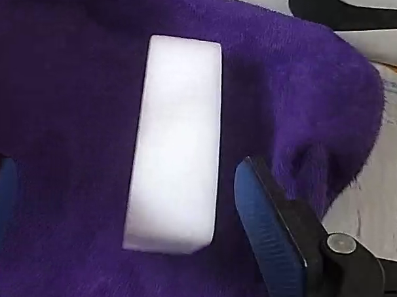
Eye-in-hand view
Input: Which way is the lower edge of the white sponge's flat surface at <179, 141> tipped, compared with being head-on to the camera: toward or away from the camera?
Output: toward
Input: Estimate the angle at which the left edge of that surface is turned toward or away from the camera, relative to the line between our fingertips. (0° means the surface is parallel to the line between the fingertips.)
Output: 2° away
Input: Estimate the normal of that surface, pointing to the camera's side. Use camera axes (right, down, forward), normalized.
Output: x=0.13, y=-0.34, z=-0.93
